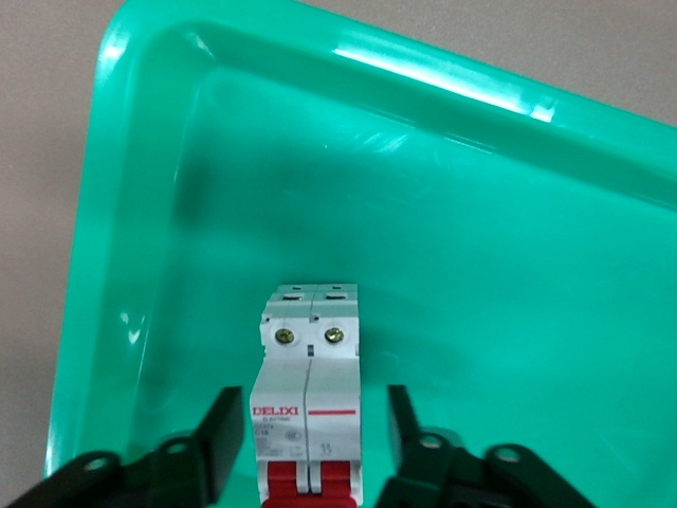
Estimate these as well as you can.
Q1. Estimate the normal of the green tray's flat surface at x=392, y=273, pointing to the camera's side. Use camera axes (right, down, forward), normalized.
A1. (-0.03, 0.27, -0.96)

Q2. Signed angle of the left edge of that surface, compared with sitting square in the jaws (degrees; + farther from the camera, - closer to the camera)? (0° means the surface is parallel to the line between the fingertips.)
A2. 2

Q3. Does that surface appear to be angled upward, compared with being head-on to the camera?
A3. No

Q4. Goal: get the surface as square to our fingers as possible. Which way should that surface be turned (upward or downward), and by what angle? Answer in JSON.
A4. {"turn": "up", "degrees": 9}

